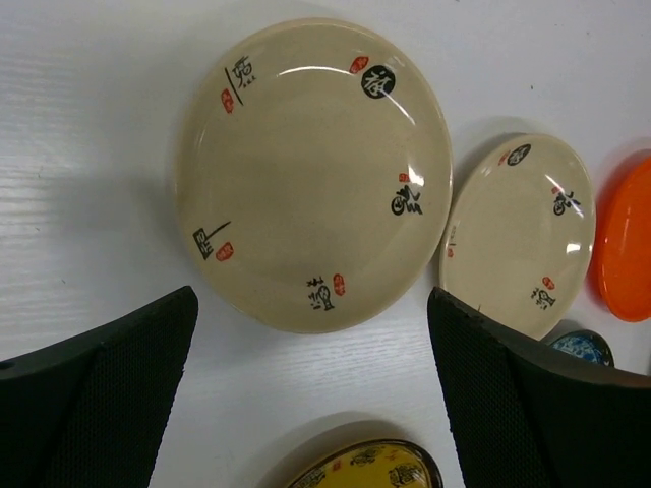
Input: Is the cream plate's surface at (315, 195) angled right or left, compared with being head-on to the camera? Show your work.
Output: Normal (right, down, forward): x=0.45, y=0.17, z=-0.88
Result: right
